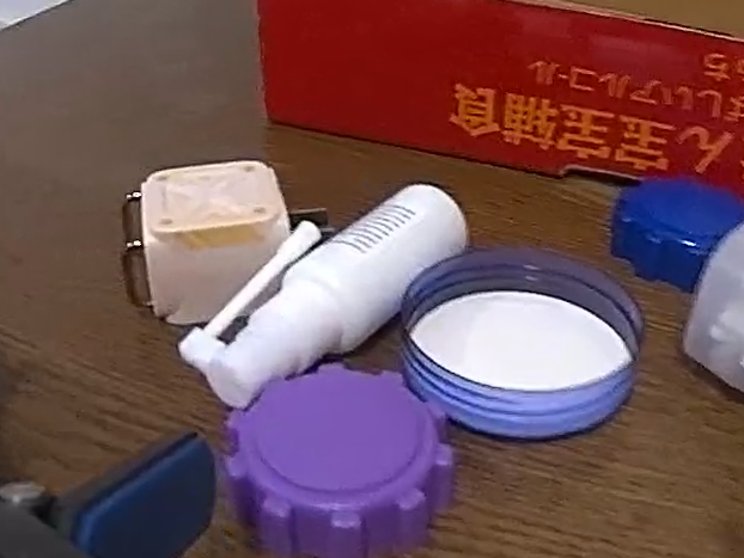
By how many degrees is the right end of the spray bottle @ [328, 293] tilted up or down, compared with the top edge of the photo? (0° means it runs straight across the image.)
35° up
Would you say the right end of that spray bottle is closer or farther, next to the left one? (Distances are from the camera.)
farther
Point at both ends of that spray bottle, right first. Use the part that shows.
[457, 204] and [201, 383]
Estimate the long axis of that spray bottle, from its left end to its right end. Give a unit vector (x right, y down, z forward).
[0.69, -0.49, 0.53]
